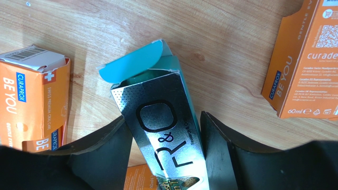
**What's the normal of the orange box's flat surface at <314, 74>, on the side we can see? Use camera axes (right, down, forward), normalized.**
(-0.10, 0.46, -0.88)

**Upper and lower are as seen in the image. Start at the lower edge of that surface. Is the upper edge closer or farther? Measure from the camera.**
closer

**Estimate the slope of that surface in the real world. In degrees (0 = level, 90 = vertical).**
3°

